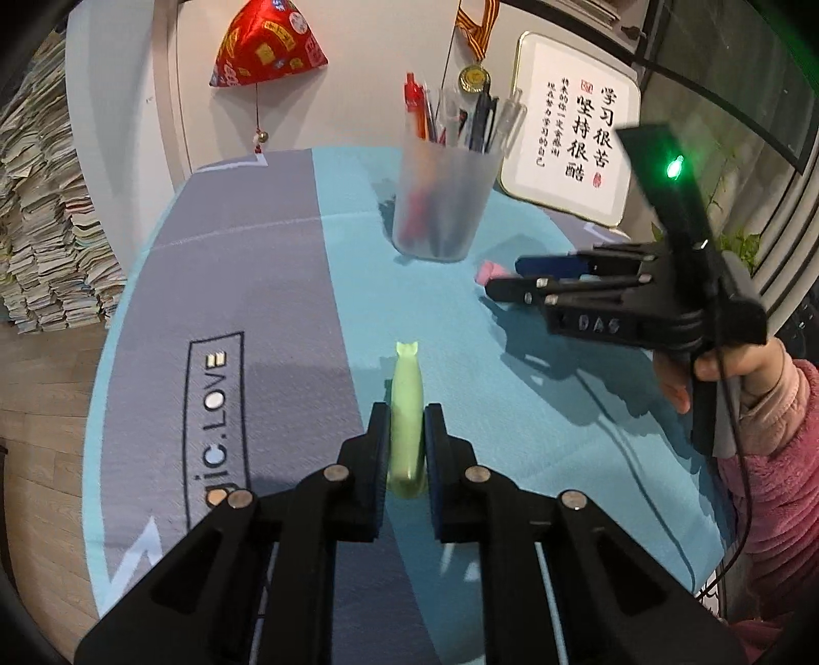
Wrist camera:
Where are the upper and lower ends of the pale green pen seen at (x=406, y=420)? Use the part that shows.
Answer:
(x=407, y=341) and (x=405, y=498)
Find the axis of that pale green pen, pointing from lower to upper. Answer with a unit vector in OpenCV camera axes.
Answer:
[0.00, -0.73, 0.69]
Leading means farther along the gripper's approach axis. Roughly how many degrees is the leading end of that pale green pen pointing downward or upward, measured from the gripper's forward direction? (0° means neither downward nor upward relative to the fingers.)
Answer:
Upward by 32 degrees.
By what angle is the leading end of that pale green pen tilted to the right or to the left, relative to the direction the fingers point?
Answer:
0 degrees.
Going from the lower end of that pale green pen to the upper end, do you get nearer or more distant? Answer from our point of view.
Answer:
More distant.
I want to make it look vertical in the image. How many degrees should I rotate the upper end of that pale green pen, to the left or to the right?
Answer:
0 degrees.
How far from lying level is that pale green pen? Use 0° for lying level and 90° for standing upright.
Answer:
6 degrees.
